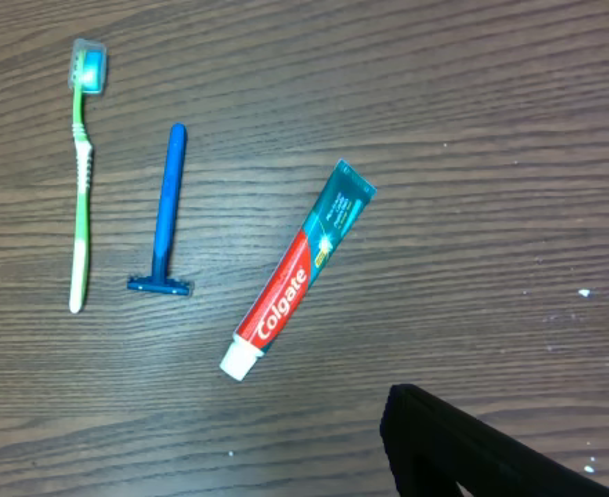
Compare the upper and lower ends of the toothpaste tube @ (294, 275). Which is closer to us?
Lower
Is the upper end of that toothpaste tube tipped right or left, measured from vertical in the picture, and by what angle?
Right by 33 degrees
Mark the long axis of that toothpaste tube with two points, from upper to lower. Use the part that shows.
(363, 170) and (229, 375)
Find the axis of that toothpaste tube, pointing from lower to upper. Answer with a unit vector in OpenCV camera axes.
x=0.52, y=-0.83, z=0.23
